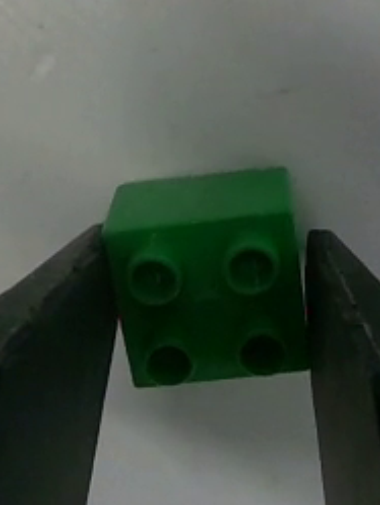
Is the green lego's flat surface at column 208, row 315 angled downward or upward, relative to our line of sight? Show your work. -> Normal (right, down, forward): x=-0.09, y=0.42, z=-0.90
Result: down
